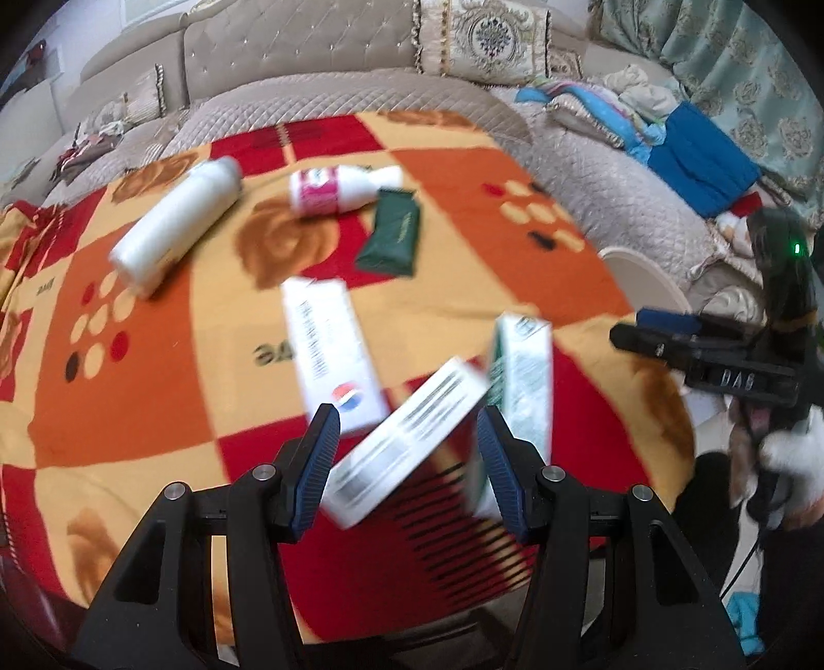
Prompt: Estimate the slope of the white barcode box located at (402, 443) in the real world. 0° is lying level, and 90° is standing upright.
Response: 0 deg.

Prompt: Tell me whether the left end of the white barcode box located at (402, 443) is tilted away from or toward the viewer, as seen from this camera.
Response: Toward the viewer.

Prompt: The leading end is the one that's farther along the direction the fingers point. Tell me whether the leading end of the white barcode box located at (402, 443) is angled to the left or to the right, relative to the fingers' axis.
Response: To the right.

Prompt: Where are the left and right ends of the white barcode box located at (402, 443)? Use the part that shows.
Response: (325, 514) and (476, 367)

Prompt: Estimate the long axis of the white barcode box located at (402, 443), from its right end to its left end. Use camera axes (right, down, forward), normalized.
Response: x=-0.68, y=0.59, z=-0.43

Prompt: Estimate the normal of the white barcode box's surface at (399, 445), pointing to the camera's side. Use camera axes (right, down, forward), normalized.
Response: x=0.11, y=-0.51, z=-0.86

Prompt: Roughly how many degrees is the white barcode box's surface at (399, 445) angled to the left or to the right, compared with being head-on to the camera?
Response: 4 deg to the right.

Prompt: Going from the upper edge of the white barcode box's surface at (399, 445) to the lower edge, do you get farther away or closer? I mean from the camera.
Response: Closer.

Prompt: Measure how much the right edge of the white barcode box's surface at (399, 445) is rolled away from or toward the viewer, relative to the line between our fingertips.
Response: 5 deg away from the viewer.

